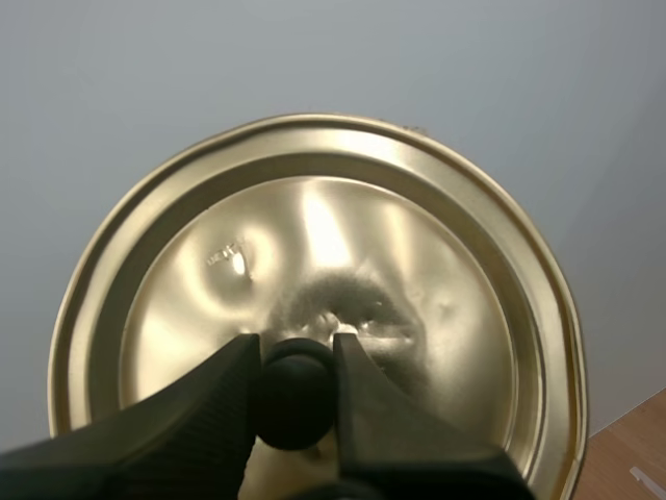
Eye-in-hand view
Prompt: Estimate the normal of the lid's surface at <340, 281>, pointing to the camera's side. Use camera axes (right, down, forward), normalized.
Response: x=-0.10, y=-0.06, z=-0.99

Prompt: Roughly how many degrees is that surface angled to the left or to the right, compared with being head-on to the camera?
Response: left by 5°

